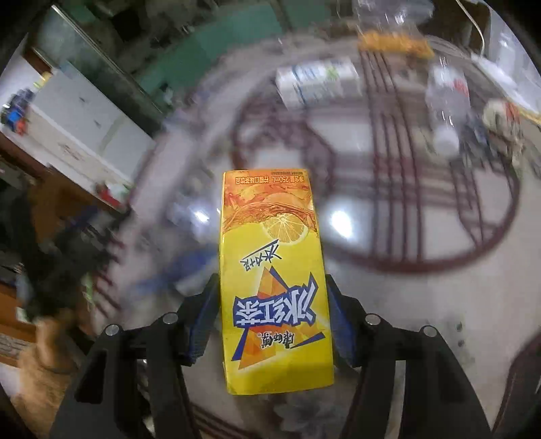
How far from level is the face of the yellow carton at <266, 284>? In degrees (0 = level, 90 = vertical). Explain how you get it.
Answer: Normal (right, down, forward): [-0.01, -0.45, -0.89]
Up: [-0.34, -0.38, -0.86]
Result: 20 degrees
